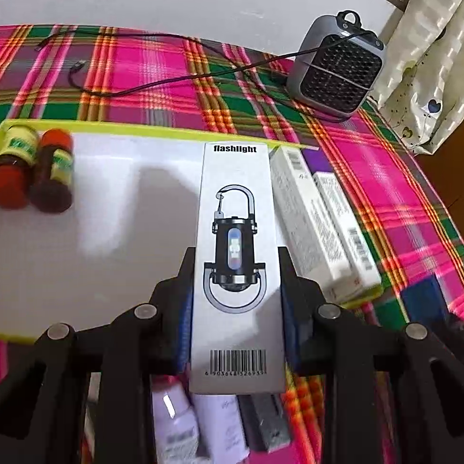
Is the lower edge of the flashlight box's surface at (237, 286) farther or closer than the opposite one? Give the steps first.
Normal (right, down, forward): (0.02, -0.44, -0.90)
Result: Closer.
